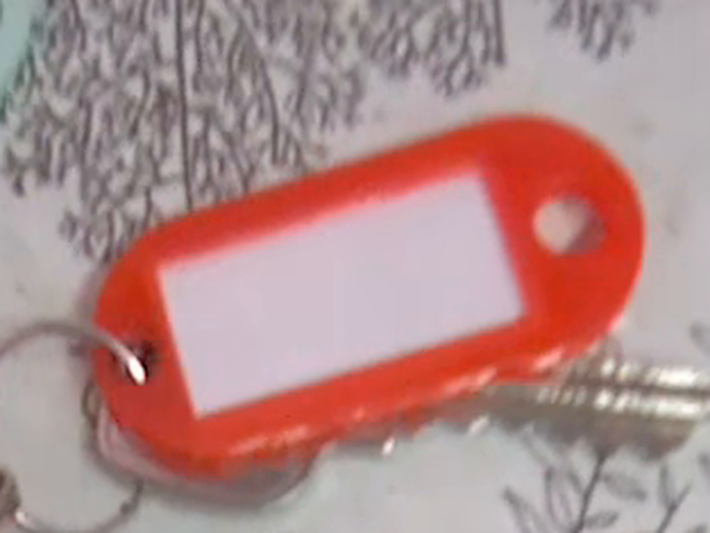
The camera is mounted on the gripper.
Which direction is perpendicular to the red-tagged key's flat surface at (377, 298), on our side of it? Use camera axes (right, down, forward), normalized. x=0.09, y=-0.50, z=-0.86
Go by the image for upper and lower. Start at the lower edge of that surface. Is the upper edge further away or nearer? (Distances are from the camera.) further away
